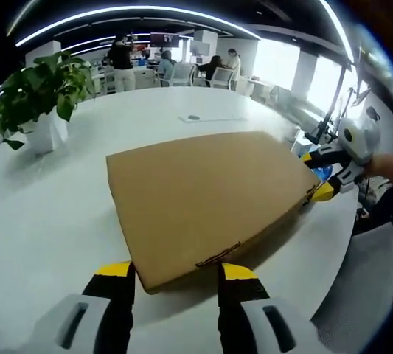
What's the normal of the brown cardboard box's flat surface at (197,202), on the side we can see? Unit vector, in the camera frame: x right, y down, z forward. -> [0.16, -0.70, -0.69]
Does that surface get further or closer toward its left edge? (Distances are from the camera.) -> Closer.
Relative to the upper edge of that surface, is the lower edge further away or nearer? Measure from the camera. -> Nearer.
